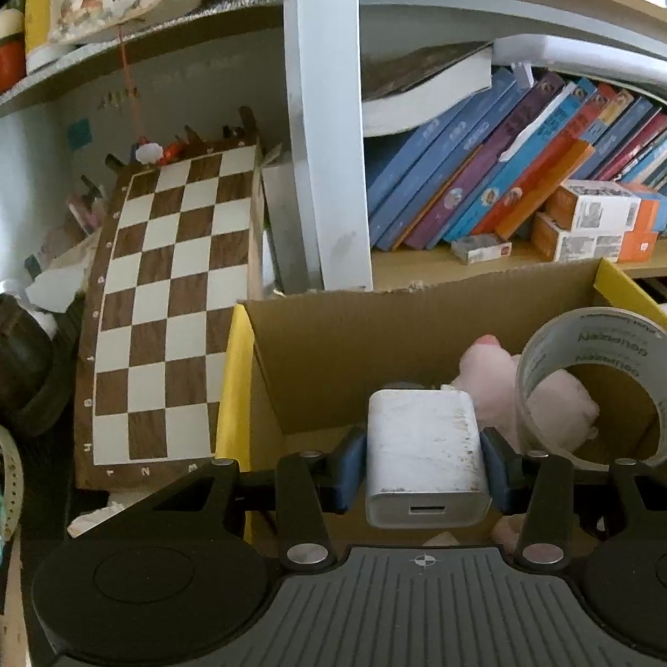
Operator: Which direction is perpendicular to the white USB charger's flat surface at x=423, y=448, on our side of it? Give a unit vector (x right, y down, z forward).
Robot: (-0.12, -0.80, -0.59)
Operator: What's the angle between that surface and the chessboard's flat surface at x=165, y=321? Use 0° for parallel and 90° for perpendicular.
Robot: 31°
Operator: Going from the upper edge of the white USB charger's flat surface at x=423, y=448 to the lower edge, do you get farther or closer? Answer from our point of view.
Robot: closer
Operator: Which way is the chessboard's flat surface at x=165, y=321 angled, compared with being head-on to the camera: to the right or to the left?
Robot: left
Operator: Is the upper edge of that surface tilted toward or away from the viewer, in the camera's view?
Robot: away
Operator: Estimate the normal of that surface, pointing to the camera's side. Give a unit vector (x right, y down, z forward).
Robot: (-0.09, -0.38, -0.92)
